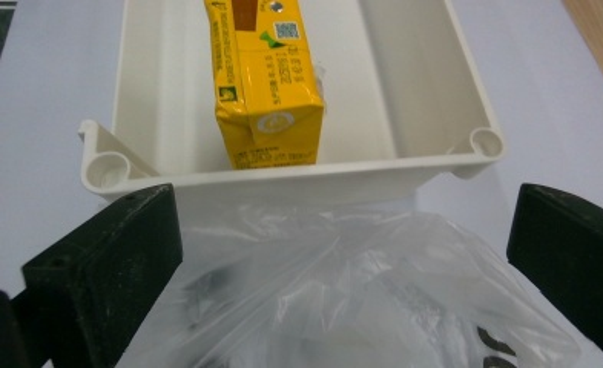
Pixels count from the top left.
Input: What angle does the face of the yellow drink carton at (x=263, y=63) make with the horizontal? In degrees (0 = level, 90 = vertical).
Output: 2°
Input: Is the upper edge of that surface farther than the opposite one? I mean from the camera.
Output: Yes
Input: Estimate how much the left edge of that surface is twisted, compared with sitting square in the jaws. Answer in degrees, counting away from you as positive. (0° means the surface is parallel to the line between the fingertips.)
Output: -4
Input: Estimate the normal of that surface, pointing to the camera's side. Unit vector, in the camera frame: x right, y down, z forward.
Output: [0.02, -0.37, -0.93]
